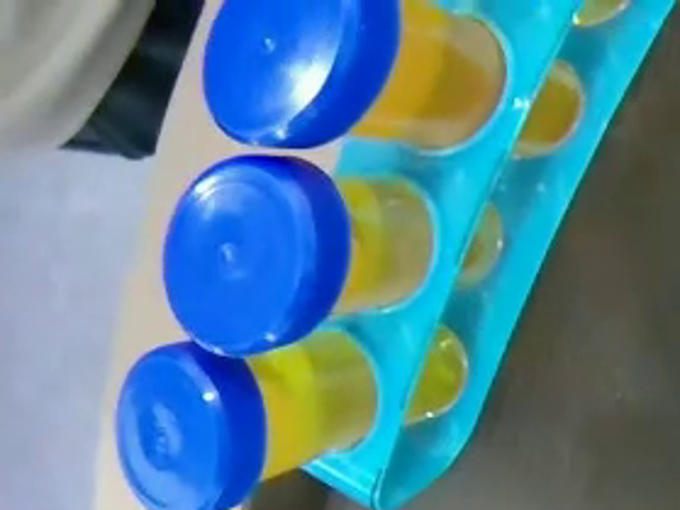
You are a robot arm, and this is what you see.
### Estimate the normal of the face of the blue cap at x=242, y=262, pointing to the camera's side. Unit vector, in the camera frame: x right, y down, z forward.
x=-0.49, y=0.10, z=-0.87

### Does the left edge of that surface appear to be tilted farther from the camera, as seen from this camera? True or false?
True.

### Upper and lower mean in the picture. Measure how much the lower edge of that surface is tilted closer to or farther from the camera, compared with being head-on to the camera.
Farther from the camera by 8°.

